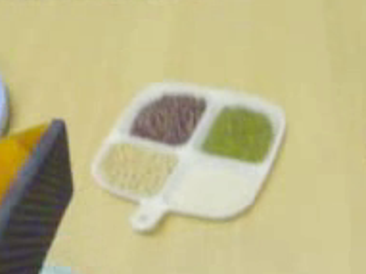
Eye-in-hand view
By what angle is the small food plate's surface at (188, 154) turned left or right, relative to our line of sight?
8 degrees left
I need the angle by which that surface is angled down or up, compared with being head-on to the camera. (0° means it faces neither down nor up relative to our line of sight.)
33 degrees up
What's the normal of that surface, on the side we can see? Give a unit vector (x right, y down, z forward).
(-0.13, -0.57, -0.81)
